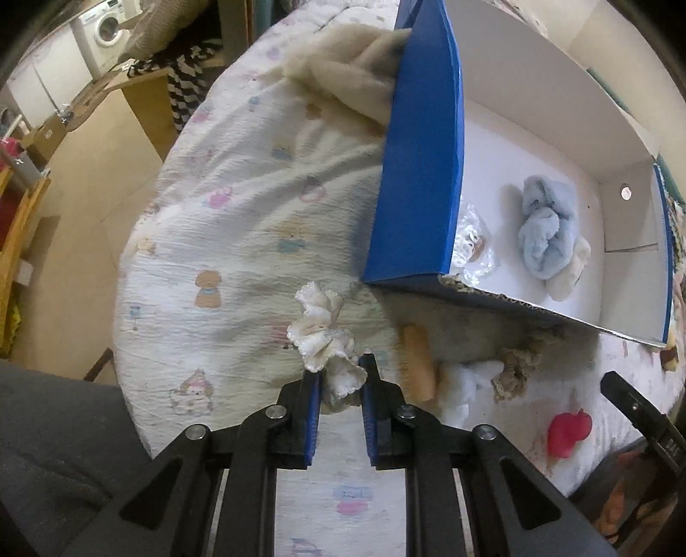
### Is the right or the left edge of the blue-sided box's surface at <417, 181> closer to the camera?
The right edge.

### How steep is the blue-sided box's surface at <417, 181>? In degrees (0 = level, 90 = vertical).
89°.

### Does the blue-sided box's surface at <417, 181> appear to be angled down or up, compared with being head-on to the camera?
Up.

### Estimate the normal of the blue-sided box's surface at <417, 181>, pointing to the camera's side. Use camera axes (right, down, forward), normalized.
(-0.97, -0.21, -0.14)

